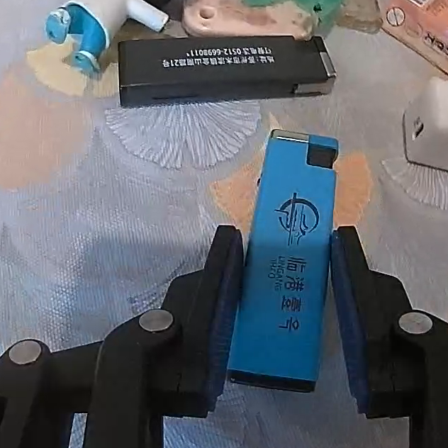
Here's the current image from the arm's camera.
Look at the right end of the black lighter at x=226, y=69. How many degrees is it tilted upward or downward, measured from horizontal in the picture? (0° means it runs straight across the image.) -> Upward by 2°
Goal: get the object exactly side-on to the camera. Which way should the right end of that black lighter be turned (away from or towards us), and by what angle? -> Turn it towards us by 19°
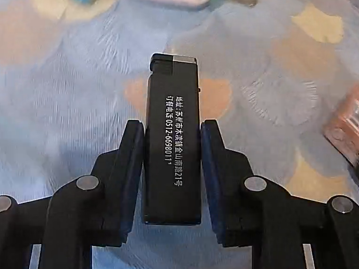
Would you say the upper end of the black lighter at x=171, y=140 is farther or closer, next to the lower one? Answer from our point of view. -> Farther
